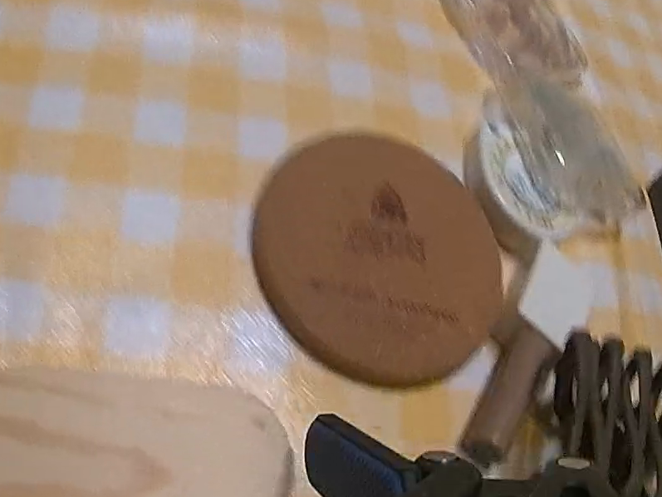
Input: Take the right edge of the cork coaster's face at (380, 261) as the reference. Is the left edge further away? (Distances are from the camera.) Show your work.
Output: Normal (right, down, forward): x=0.30, y=-0.46, z=-0.84
Result: No
